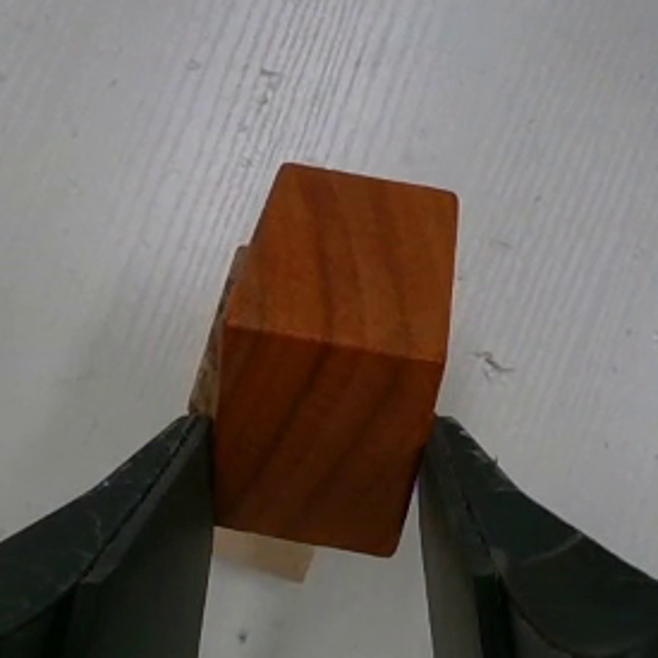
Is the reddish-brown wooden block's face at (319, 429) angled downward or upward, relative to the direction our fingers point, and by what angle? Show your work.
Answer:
Normal (right, down, forward): [-0.13, 0.60, -0.79]
Fingers: [0.01, -0.77, 0.64]
Result: Up by 14 deg.
